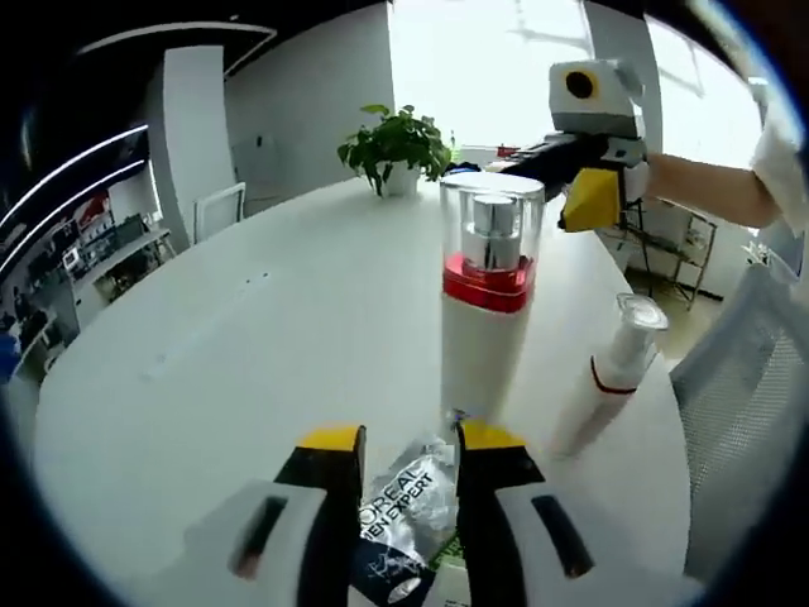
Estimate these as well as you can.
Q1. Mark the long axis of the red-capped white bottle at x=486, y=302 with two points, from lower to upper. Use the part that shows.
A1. x=465, y=431 and x=494, y=173

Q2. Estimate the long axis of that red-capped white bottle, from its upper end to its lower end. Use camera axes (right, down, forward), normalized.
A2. (0.03, 0.89, 0.45)

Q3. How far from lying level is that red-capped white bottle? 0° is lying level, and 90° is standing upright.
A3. 83 degrees

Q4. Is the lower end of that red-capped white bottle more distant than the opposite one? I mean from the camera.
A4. Yes

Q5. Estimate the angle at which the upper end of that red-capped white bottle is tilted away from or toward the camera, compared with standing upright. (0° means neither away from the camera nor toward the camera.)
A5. 7 degrees away

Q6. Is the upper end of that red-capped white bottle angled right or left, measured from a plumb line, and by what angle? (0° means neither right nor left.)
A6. 0 degrees

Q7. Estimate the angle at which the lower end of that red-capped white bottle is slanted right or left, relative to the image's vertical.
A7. 6 degrees left

